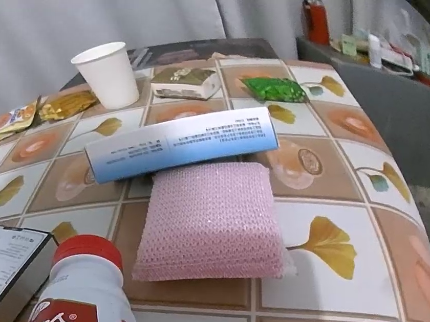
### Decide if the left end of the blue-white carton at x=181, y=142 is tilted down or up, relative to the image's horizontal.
down

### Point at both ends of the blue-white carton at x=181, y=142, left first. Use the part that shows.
x=89, y=167 and x=274, y=128

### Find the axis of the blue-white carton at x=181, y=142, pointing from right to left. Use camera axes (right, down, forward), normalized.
(-0.96, 0.22, -0.15)

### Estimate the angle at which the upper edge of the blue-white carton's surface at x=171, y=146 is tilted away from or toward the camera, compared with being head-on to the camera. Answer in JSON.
{"direction": "away", "degrees": 6}

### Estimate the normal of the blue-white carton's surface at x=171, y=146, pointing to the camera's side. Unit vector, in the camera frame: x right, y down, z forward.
(0.13, -0.06, -0.99)

